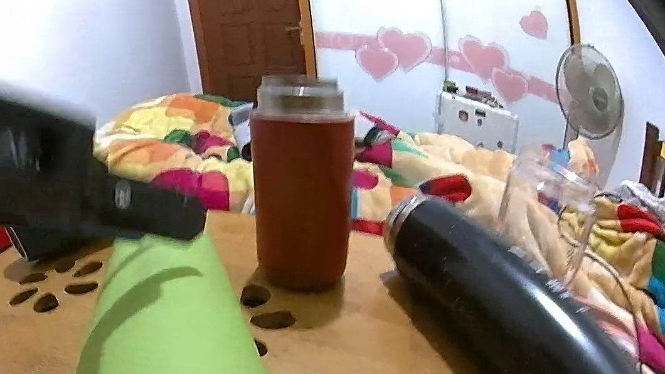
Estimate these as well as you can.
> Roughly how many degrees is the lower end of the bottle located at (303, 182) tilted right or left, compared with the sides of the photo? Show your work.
Ends: lower (301, 290); upper (297, 76)
Result: Right by 1°.
